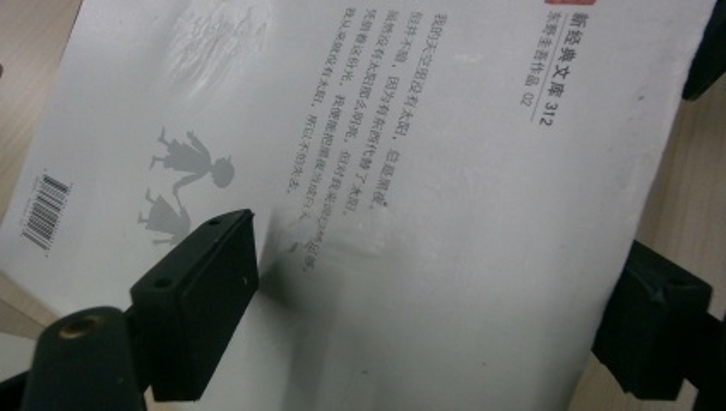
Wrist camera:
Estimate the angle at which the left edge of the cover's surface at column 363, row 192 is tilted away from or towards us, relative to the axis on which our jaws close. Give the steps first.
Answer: Normal (right, down, forward): [-0.42, -0.11, -0.90]
Line between the fingertips: [1.00, 0.00, 0.00]
Result: away by 25 degrees
